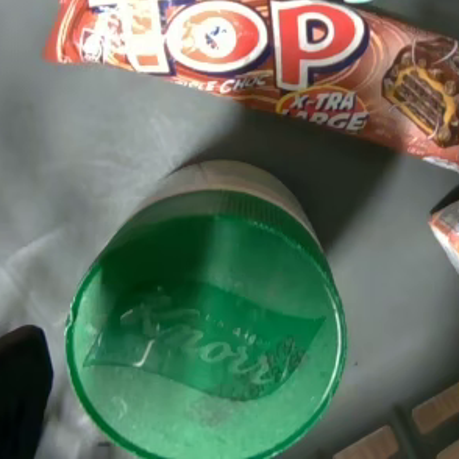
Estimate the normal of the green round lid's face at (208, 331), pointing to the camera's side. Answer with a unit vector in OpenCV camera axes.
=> [-0.01, 0.26, -0.97]
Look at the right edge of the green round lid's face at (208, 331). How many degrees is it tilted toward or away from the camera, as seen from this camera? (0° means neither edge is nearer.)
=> Toward by 3°
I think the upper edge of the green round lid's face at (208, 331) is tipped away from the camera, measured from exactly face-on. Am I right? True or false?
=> False
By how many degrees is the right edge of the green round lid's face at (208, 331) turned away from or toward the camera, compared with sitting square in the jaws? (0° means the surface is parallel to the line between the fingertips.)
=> Away by 6°
